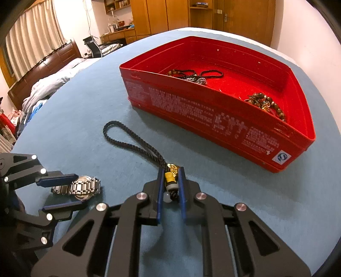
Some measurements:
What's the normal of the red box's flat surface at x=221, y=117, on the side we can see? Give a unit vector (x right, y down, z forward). [-0.56, 0.68, -0.47]
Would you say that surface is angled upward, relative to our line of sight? No
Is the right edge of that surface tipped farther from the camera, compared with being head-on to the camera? No
